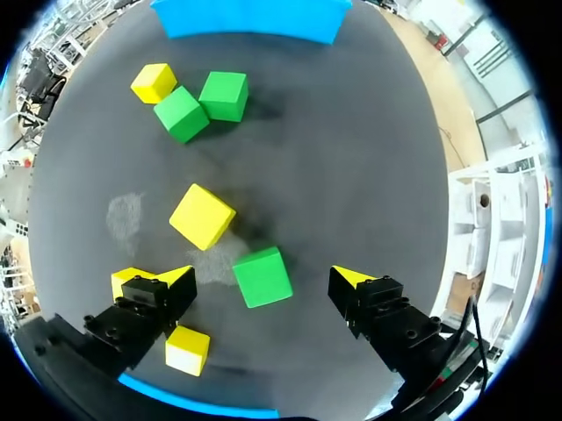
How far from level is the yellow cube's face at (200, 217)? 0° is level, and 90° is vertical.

4°

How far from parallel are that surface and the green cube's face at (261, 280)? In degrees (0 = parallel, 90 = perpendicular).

3°

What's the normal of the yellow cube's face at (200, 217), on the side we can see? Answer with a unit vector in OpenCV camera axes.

x=0.08, y=0.01, z=-1.00

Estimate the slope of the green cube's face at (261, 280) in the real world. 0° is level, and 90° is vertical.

0°

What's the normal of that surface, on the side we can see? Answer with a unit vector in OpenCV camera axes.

x=0.08, y=-0.05, z=-1.00

